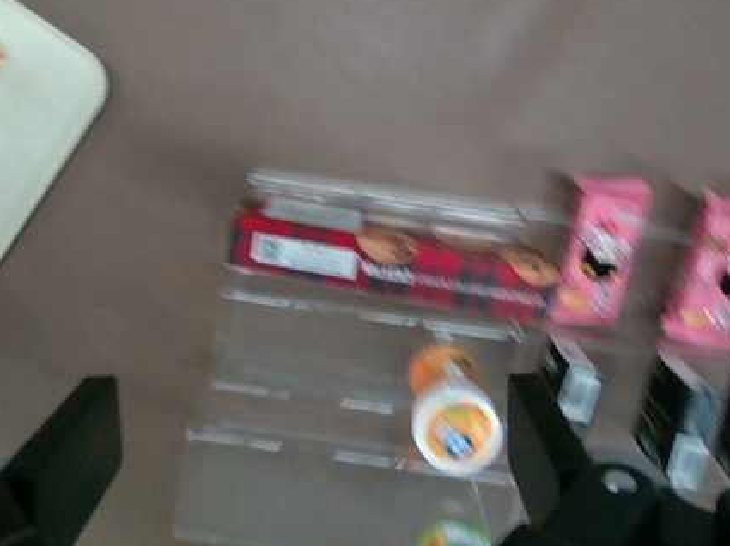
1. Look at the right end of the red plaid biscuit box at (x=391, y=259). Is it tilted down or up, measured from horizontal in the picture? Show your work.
Ends: right (x=556, y=292); left (x=231, y=226)
Result: Down
